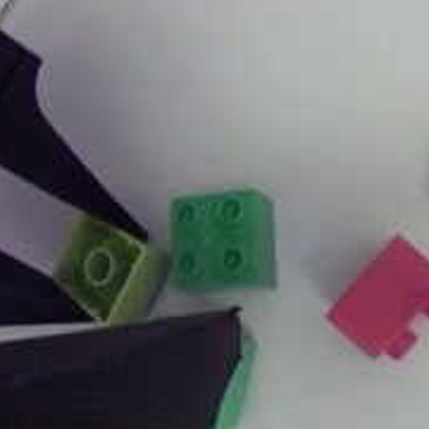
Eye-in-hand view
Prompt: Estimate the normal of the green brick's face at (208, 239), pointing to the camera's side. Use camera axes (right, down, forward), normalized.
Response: [-0.42, -0.20, -0.89]

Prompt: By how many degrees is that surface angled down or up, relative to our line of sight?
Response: 10 degrees up

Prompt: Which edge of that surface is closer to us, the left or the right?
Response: the right edge

